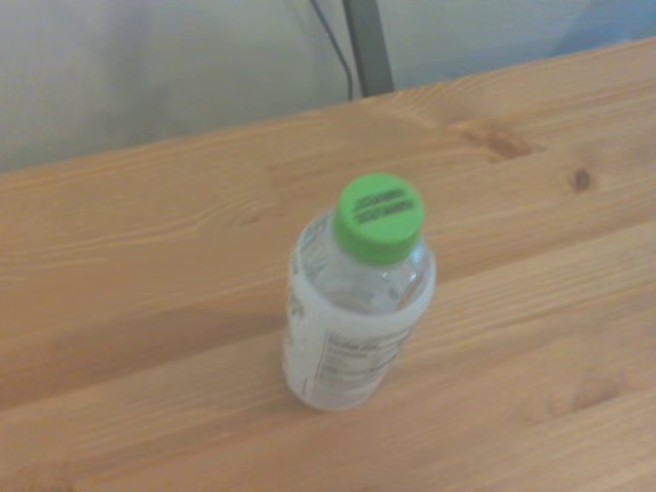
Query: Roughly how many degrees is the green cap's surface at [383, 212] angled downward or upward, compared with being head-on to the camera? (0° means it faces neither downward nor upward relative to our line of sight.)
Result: 30° upward
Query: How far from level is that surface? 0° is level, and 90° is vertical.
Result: 2°
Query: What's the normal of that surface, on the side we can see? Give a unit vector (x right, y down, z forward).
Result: (0.06, -0.44, -0.89)
